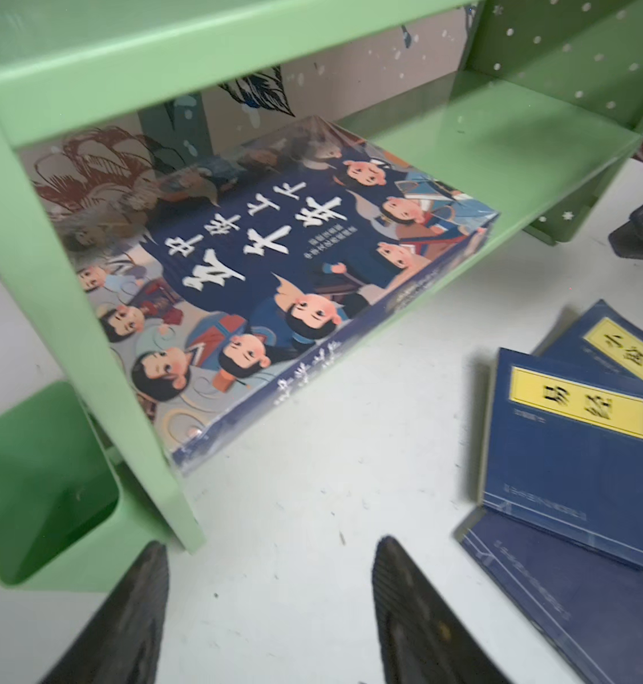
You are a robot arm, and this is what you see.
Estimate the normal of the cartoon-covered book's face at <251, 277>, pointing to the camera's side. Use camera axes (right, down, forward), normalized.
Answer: [0.08, -0.61, -0.79]
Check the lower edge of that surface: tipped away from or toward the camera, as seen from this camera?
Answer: toward the camera
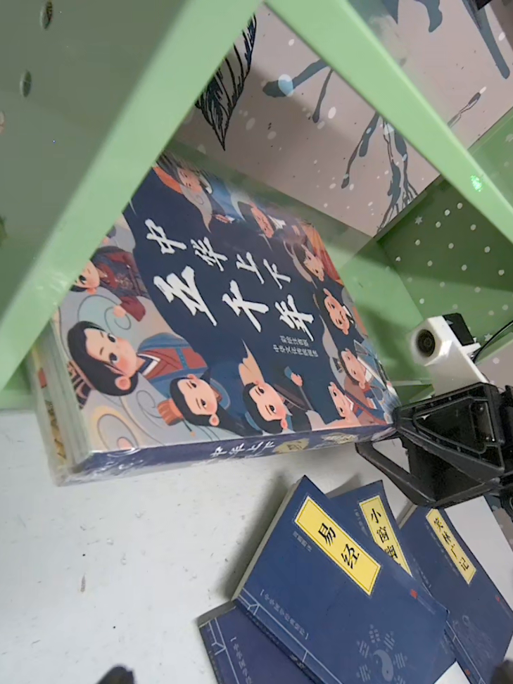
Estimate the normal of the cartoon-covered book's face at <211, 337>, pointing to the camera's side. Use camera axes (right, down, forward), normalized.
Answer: [0.64, -0.56, -0.53]
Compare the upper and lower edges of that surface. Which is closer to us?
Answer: the lower edge
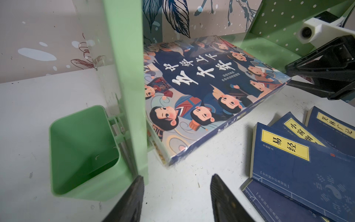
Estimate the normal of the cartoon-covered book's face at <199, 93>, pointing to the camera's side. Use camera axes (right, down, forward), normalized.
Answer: [0.12, -0.66, -0.74]
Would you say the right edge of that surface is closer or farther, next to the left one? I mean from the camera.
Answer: farther
